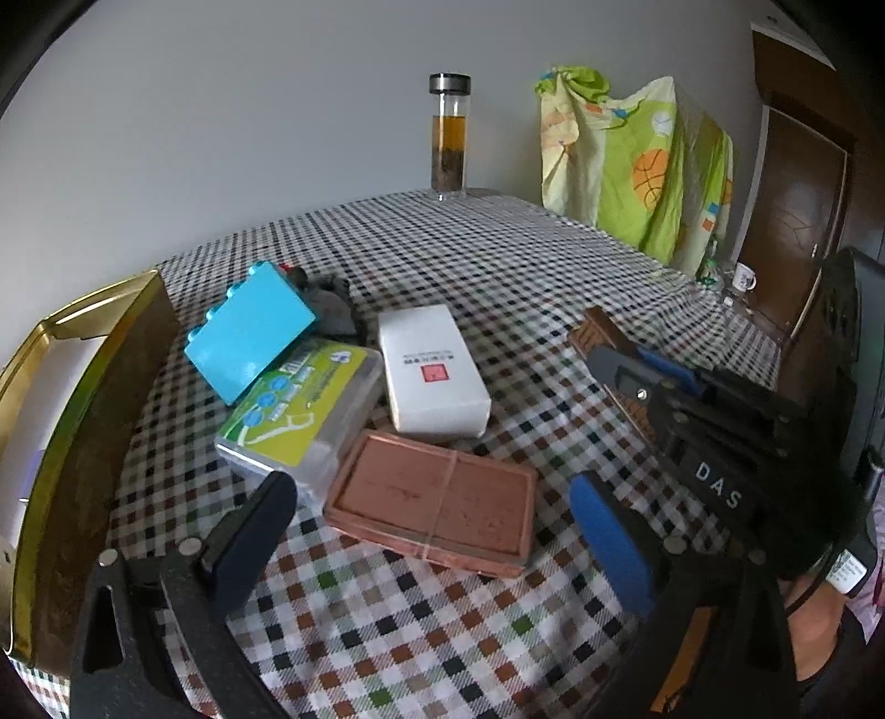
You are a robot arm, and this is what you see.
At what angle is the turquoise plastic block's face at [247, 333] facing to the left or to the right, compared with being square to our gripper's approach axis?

13 deg right

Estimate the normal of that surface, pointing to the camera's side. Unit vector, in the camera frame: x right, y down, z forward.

[0.26, 0.12, -0.96]

